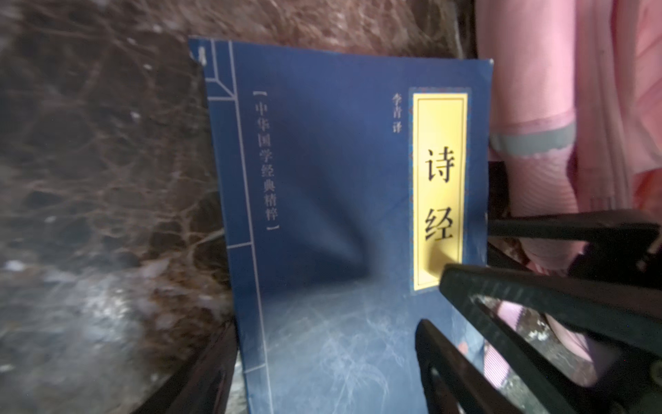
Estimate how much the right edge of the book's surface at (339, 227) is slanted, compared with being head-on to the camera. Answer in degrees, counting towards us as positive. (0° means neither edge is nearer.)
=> -24
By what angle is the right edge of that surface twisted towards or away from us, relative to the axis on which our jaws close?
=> Away by 19°.
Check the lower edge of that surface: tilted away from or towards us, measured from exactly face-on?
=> Away.
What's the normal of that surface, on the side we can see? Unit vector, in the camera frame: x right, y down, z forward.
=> x=0.36, y=0.15, z=-0.92
